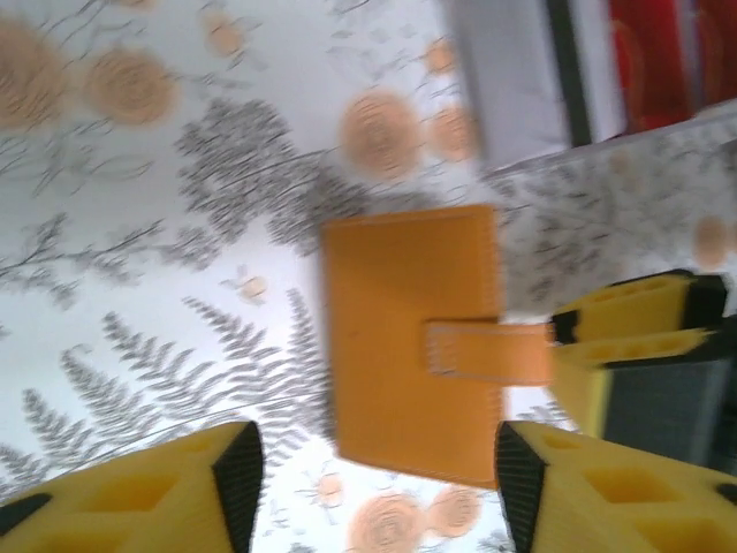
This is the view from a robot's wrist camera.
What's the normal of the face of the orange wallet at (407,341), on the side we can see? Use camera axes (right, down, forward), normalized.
(-0.50, 0.07, -0.87)
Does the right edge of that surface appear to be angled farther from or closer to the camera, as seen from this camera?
Closer
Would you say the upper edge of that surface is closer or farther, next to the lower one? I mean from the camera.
Closer
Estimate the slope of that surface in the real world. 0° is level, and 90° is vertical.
52°
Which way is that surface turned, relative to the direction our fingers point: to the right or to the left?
Left
